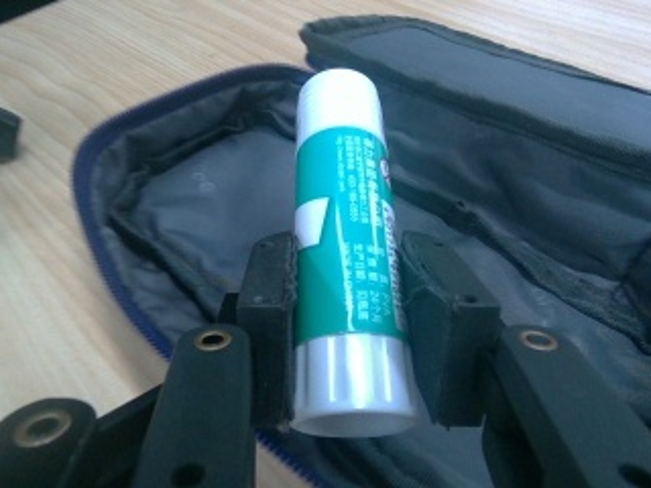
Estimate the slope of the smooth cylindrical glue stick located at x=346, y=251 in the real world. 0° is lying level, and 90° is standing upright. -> 7 degrees.
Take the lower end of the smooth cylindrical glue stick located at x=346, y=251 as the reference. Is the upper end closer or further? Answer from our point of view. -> Further.
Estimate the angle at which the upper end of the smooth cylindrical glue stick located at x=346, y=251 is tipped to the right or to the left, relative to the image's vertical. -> To the left by 4 degrees.
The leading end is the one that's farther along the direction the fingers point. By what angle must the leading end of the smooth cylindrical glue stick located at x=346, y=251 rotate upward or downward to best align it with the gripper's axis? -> Turn it downward by 41 degrees.
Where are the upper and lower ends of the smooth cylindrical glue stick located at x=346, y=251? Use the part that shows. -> x=332, y=69 and x=361, y=436
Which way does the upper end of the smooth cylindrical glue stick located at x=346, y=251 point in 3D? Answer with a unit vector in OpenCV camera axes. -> [-0.04, -0.86, 0.52]
